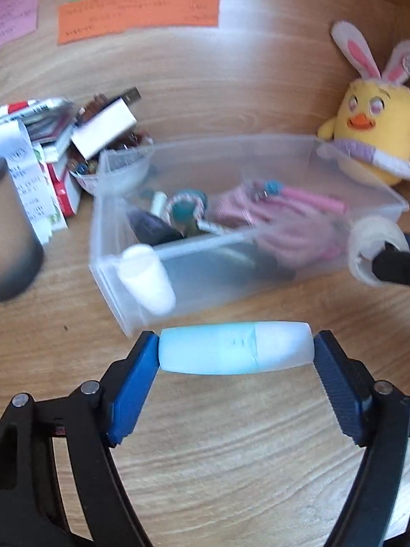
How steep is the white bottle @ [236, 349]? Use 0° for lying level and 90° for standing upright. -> 2 degrees
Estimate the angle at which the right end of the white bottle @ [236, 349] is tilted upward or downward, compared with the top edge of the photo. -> Up by 3 degrees
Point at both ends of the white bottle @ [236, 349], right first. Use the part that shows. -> [313, 343] and [158, 350]
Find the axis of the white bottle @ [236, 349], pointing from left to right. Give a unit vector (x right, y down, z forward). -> [1.00, -0.03, -0.06]
